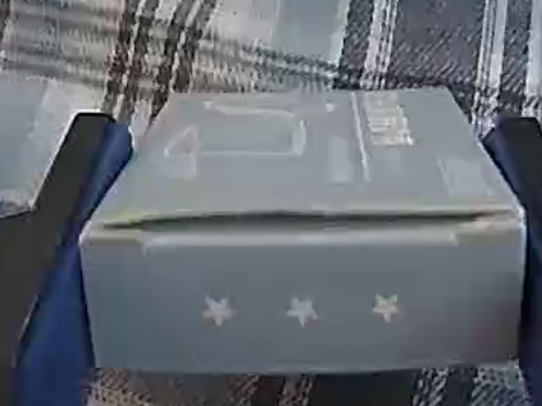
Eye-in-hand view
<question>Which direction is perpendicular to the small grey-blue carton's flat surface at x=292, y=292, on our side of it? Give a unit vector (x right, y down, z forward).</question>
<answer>[-0.06, 0.37, -0.93]</answer>
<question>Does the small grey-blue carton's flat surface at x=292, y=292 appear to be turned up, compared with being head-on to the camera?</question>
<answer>No</answer>
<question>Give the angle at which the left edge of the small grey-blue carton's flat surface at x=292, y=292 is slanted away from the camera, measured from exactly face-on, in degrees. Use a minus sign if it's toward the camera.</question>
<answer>2</answer>
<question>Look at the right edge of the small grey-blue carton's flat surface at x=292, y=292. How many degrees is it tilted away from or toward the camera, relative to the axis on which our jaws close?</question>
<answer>Toward the camera by 2 deg</answer>
